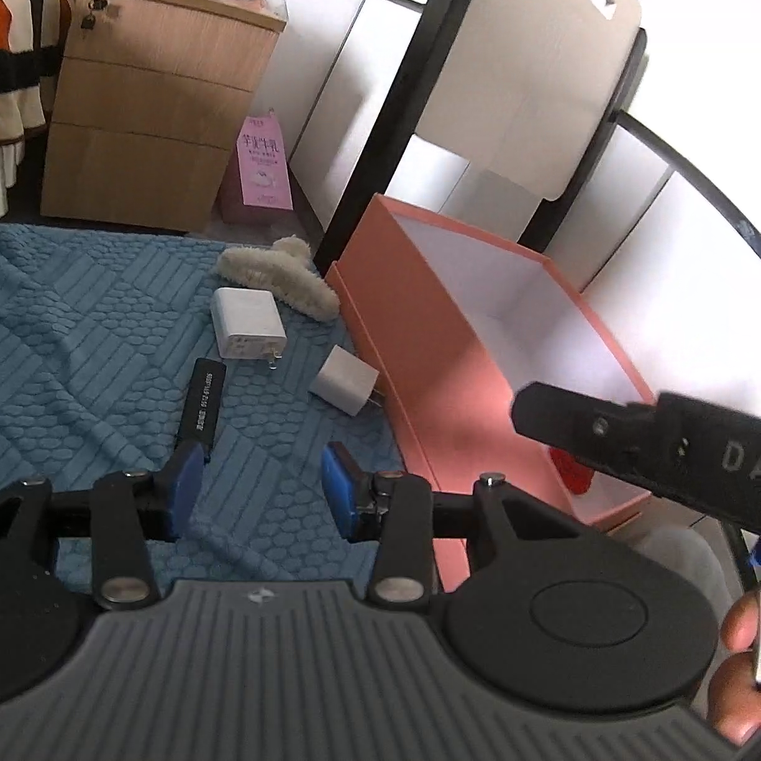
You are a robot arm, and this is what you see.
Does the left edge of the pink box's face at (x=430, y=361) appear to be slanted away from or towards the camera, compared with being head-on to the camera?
away from the camera
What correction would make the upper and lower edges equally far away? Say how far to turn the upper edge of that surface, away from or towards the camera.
turn it towards the camera by 9°
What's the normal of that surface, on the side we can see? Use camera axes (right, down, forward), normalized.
[-0.79, -0.08, -0.61]
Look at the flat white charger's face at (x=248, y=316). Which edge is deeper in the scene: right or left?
the right edge
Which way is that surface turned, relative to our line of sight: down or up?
up
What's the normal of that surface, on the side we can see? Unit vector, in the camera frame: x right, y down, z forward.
[0.47, -0.60, -0.65]
